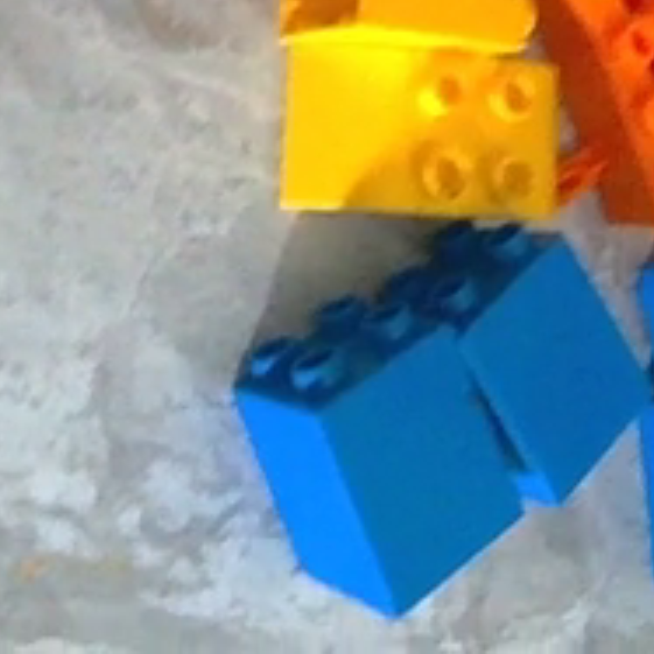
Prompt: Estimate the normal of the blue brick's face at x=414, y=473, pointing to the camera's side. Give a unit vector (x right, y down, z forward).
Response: (0.52, 0.08, -0.85)

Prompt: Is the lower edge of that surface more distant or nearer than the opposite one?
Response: more distant

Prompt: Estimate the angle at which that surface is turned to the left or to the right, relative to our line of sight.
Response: right by 35 deg

